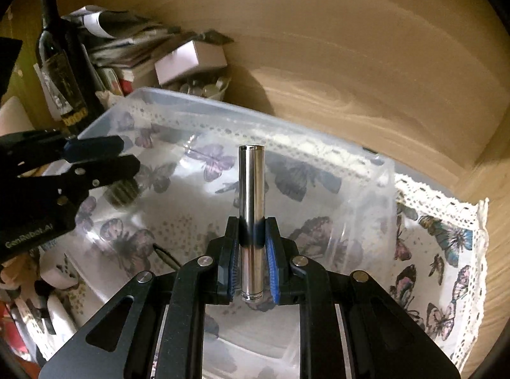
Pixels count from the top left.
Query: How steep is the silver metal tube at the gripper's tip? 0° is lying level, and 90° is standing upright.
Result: 36°
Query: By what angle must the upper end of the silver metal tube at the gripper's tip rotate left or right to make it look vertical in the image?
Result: 0°
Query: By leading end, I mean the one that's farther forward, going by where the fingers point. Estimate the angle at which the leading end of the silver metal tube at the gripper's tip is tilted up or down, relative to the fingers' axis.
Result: Up by 73°
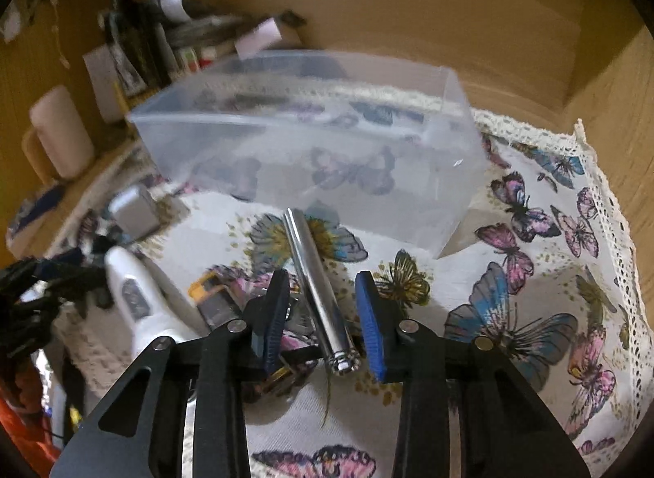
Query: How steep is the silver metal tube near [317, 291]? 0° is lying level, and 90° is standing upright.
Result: 4°
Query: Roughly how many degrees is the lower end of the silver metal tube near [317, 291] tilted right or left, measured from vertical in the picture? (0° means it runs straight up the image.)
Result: Right by 18°
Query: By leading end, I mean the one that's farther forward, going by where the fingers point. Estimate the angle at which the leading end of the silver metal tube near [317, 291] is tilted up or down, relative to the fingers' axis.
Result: Up by 30°
